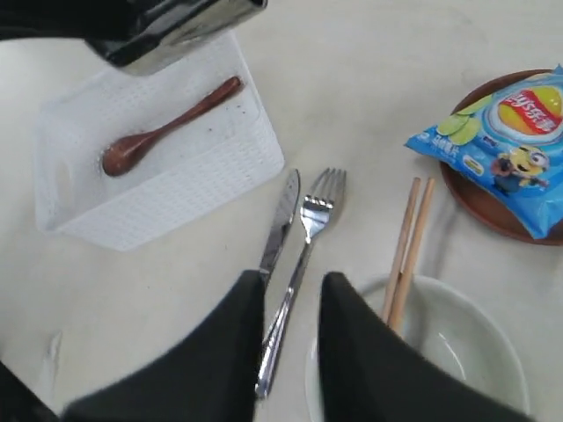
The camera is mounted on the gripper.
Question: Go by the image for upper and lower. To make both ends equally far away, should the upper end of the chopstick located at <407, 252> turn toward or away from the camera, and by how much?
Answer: Turn it toward the camera by 18°.

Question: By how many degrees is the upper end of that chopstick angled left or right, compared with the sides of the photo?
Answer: Right by 13°.

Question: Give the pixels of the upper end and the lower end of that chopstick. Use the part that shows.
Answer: <425, 176> and <388, 329>

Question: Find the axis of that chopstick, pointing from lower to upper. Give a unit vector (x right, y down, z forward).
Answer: (0.32, -0.89, 0.31)

